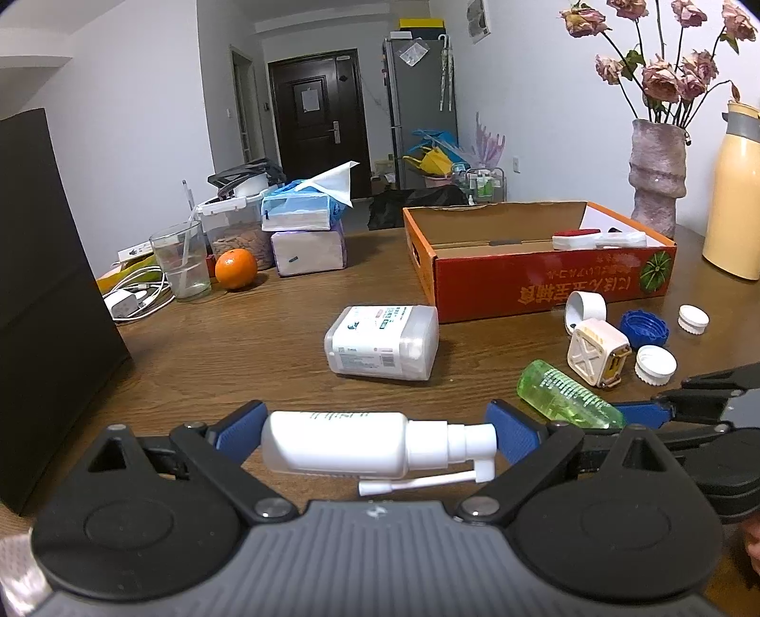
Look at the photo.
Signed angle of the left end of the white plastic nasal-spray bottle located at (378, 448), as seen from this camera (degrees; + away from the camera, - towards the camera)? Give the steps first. Ends: left (261, 436); right (496, 451)
Axis, right to left (right, down, forward): [-1.00, -0.05, 0.06]
Result: 2
